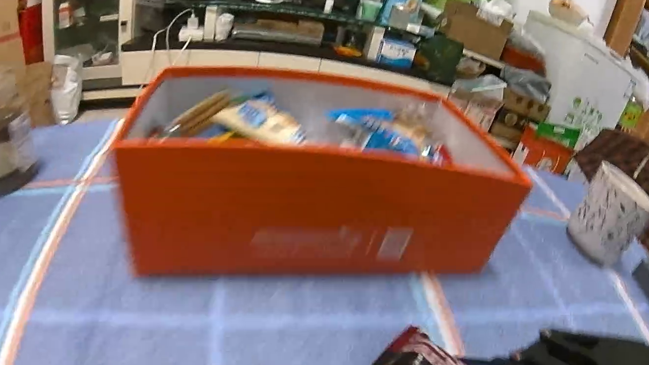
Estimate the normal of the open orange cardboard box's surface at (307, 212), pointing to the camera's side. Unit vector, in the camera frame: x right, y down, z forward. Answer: [0.18, 0.55, -0.81]
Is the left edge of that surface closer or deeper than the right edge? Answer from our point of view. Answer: Closer
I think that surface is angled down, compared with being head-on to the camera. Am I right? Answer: Yes
